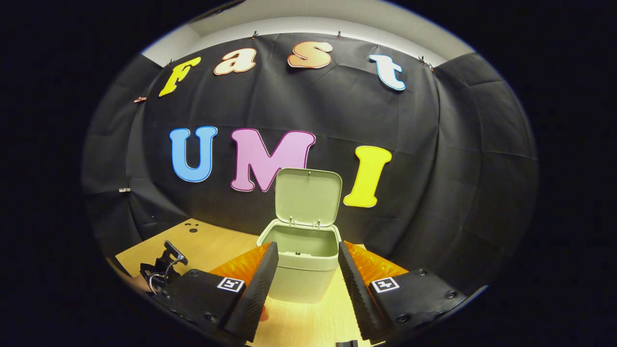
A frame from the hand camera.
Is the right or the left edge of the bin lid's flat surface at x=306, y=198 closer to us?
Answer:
the right edge
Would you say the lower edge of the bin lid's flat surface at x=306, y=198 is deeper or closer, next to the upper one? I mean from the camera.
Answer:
deeper
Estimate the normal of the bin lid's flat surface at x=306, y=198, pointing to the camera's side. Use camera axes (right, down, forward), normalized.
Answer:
x=-0.14, y=0.19, z=-0.97
